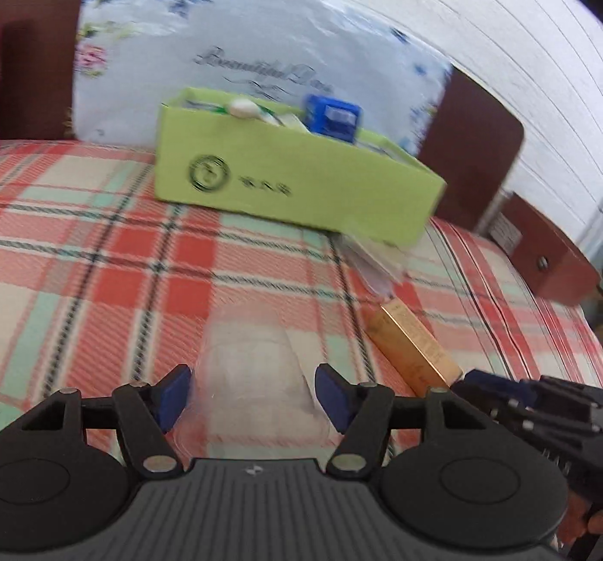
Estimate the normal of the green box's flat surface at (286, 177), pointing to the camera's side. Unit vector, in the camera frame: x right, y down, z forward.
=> [0.15, 0.68, -0.72]
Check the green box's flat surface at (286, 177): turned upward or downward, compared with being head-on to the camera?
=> downward
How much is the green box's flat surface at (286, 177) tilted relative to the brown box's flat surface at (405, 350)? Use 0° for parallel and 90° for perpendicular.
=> 61 deg
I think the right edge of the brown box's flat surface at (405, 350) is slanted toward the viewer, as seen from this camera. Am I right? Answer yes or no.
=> yes
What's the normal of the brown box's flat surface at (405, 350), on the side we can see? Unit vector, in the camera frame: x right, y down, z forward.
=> [-0.73, 0.17, -0.66]
